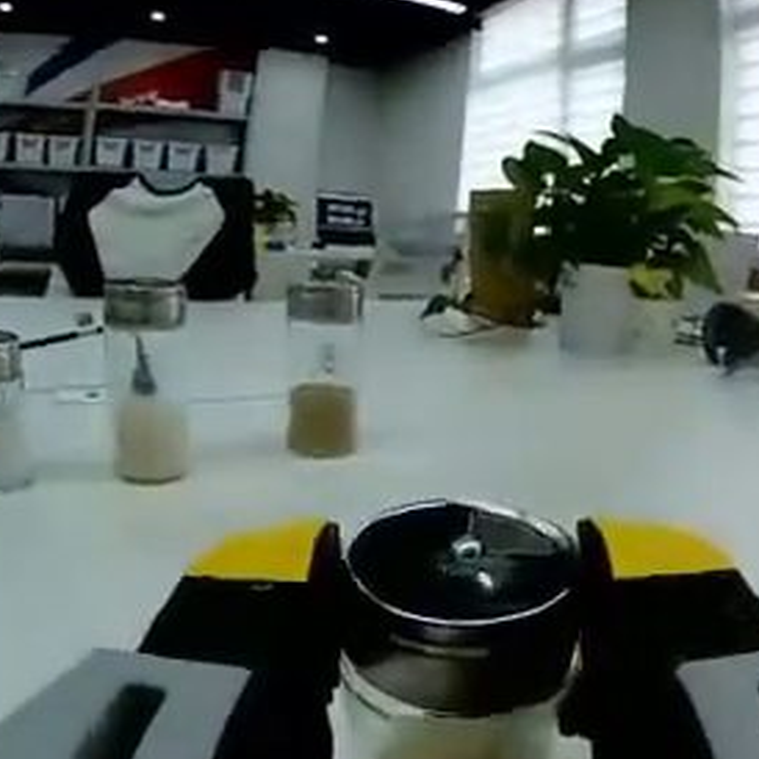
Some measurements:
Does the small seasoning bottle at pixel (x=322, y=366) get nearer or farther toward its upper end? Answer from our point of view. nearer
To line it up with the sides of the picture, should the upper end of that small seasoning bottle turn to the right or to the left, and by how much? turn it to the left by 2 degrees
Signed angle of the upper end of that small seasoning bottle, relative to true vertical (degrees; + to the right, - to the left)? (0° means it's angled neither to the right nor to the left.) 1
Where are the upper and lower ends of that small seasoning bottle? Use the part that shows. (x=327, y=276) and (x=319, y=456)
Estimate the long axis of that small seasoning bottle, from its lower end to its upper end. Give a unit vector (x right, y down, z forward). (0.06, -0.97, -0.24)
